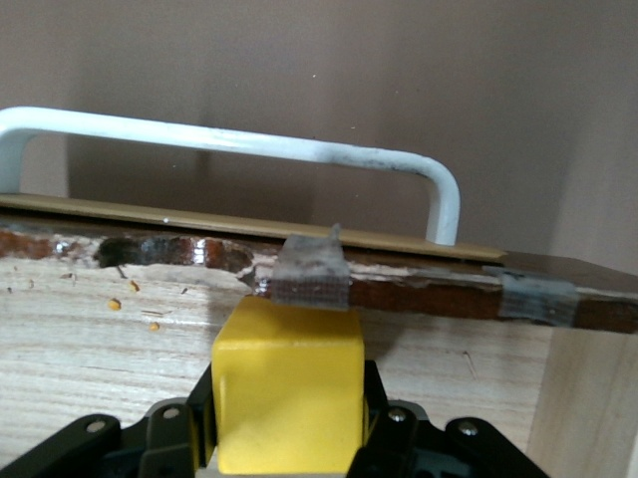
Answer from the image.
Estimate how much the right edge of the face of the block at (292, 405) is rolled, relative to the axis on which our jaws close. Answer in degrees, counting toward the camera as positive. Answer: 0
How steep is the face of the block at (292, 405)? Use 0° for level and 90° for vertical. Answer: 5 degrees
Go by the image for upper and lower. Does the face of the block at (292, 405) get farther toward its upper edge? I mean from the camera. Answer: No
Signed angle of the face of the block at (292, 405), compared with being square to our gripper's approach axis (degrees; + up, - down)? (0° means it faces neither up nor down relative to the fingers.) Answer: 0
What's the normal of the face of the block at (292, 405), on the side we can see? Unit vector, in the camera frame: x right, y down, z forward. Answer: [0.01, 0.11, -0.99]
